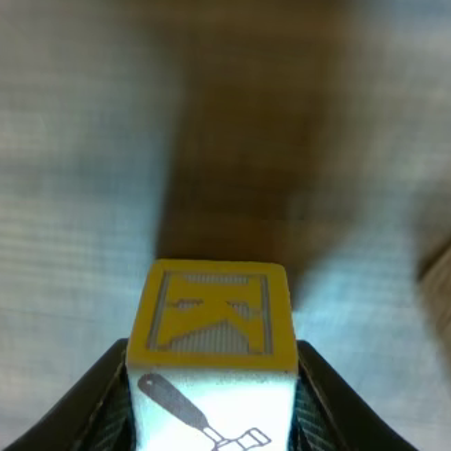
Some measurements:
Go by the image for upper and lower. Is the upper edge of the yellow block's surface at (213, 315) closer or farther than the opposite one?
farther
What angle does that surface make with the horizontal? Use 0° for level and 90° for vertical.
84°
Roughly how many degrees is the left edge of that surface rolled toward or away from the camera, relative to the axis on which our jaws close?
0°
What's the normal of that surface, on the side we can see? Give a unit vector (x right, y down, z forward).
(0.02, -0.79, -0.61)
